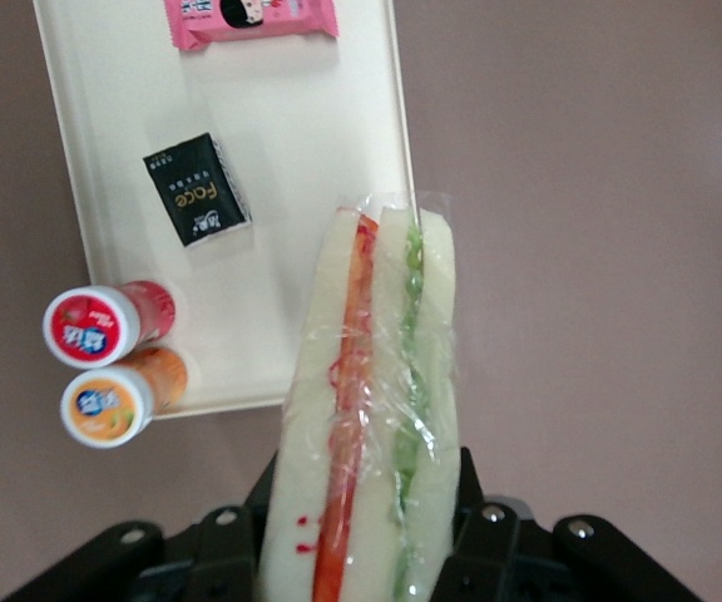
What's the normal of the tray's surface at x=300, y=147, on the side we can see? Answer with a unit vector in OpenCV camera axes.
[-0.04, 0.12, -0.99]
